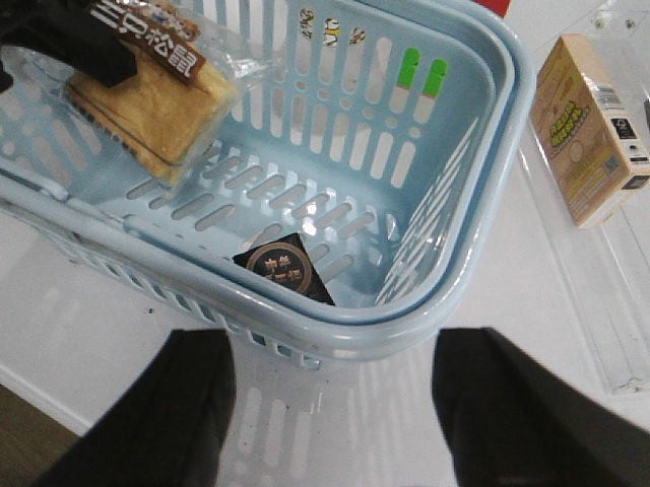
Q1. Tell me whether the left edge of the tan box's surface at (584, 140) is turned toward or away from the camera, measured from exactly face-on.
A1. Away.

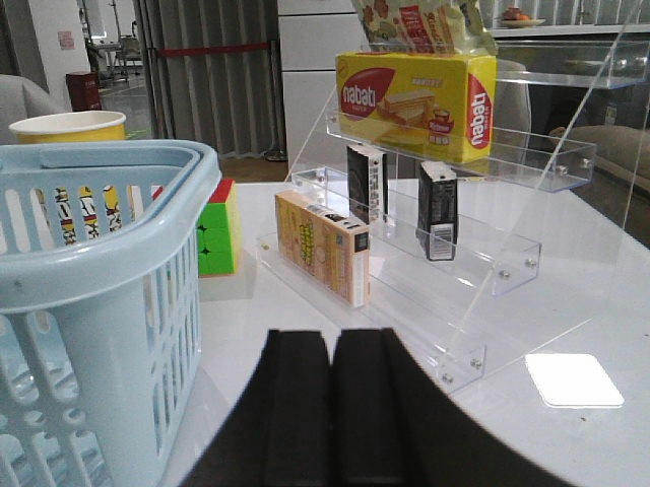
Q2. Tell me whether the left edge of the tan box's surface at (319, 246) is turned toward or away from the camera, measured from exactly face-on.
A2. Away.

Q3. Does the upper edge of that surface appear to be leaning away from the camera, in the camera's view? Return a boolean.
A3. False

